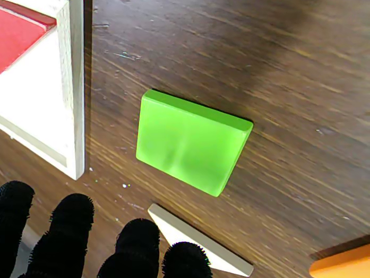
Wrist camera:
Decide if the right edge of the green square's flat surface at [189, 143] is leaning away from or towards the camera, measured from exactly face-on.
Towards the camera
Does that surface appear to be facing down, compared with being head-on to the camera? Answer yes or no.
Yes
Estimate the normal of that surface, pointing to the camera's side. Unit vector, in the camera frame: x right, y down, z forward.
[-0.43, 0.58, -0.69]
